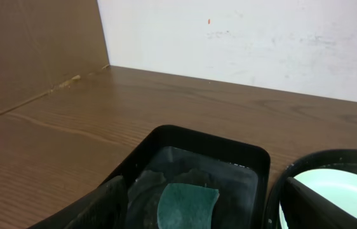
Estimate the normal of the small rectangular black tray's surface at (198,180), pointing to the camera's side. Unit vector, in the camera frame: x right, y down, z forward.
(-0.02, -0.85, -0.53)
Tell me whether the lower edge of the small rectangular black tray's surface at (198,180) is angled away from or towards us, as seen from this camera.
towards
